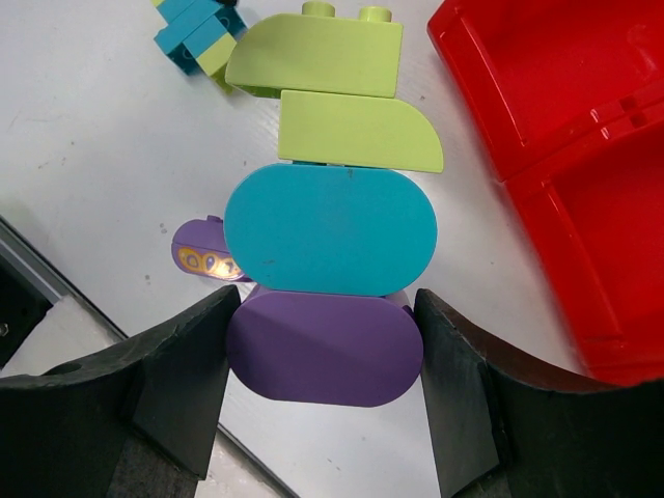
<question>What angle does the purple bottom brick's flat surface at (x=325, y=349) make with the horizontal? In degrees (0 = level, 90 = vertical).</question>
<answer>21°.</answer>
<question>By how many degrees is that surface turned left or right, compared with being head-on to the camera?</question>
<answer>4° left.</answer>
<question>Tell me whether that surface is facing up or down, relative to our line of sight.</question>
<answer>Down.</answer>
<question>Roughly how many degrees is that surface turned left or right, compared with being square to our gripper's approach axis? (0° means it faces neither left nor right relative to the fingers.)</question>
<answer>1° left.</answer>
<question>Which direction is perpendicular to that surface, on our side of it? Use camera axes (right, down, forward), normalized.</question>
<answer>[-0.05, 0.24, -0.97]</answer>
